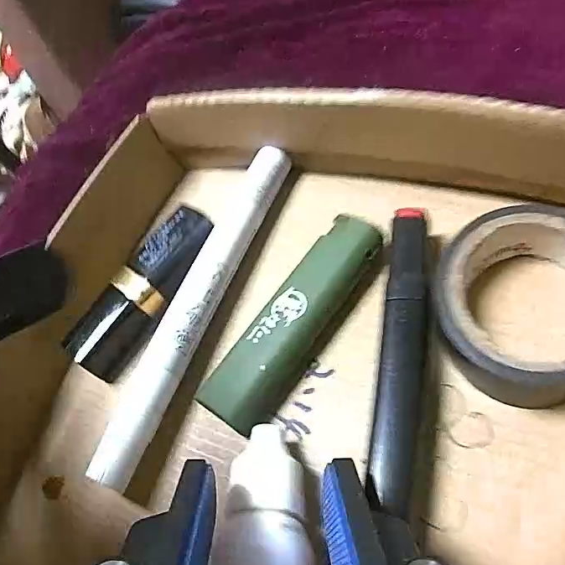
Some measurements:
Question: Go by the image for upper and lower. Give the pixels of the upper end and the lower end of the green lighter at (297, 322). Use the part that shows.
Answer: (372, 222) and (221, 422)

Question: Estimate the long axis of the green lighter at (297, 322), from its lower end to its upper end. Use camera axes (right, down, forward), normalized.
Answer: [0.59, -0.76, 0.29]

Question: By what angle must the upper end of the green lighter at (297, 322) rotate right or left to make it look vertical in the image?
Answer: turn it left by 37 degrees

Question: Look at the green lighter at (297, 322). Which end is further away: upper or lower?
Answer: upper

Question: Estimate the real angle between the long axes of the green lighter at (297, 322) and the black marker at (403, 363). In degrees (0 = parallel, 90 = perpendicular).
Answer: 28 degrees

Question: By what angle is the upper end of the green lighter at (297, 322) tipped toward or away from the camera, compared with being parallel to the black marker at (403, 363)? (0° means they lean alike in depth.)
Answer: toward by 11 degrees

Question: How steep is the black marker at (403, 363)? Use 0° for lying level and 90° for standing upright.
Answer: 1 degree

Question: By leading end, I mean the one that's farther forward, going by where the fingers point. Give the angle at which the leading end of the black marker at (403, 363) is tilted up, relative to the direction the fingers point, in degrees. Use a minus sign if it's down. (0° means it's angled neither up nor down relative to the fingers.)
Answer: 52

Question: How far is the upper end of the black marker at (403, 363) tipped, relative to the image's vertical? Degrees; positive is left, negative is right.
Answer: -5

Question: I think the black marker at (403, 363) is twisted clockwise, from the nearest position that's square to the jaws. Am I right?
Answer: yes

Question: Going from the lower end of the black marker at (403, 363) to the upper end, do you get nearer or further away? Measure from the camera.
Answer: further away

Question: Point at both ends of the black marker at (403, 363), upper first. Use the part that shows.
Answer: (411, 208) and (385, 516)

